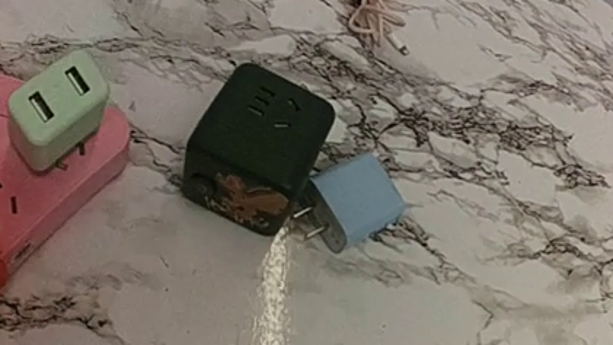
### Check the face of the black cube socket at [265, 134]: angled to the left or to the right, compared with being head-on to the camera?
To the right.

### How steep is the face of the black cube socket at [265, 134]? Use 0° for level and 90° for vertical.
2 degrees.

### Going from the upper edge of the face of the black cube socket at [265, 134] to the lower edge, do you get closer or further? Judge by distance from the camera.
Closer.

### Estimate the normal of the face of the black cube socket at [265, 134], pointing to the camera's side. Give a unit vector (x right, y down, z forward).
[0.25, -0.44, -0.86]

